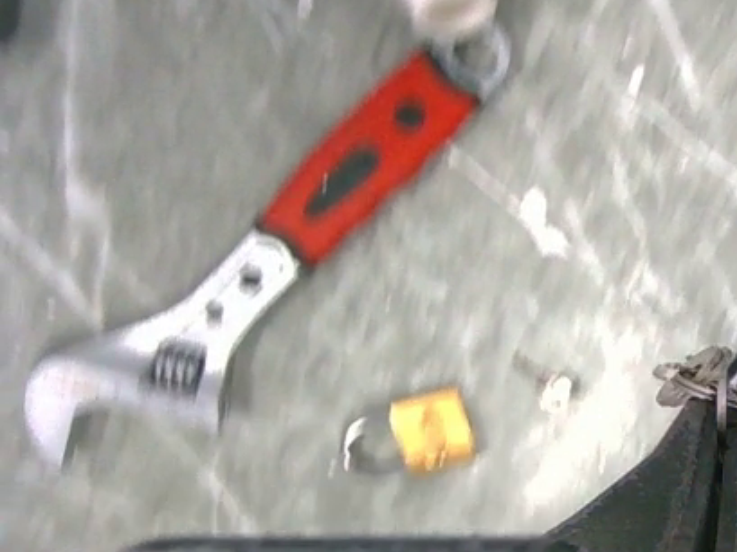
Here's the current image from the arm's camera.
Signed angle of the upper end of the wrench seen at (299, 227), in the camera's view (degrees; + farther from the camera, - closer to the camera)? -13
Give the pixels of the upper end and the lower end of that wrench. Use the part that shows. (496, 27) and (62, 469)
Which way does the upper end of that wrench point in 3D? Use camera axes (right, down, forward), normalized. x=0.64, y=-0.74, z=-0.20
